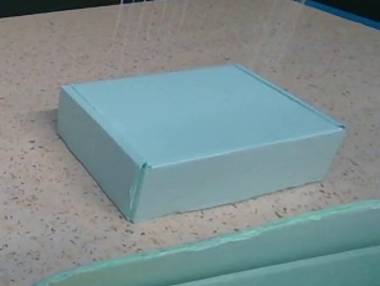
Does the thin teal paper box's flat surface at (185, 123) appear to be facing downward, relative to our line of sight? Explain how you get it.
Normal (right, down, forward): (0.24, -0.82, -0.51)
Result: no

